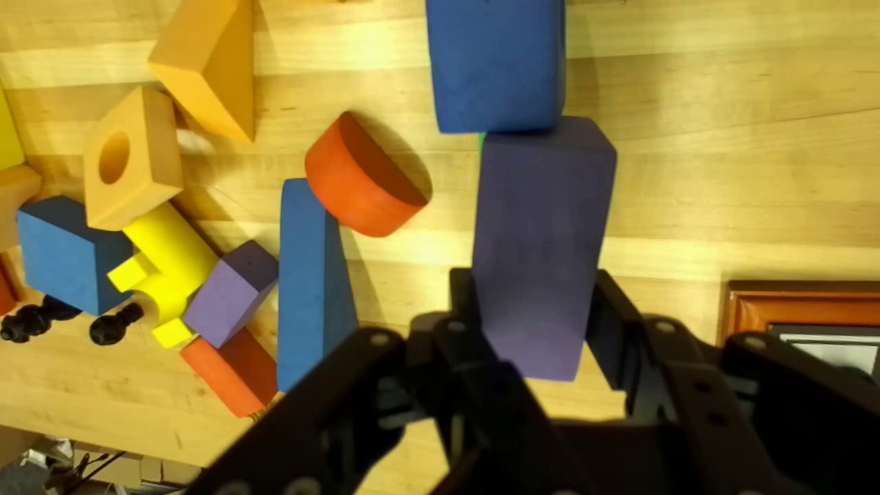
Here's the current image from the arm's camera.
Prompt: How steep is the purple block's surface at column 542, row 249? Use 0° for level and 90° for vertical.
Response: 8°

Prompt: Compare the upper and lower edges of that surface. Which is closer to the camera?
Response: The upper edge

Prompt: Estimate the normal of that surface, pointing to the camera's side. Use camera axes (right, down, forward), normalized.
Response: x=-0.16, y=0.35, z=-0.92

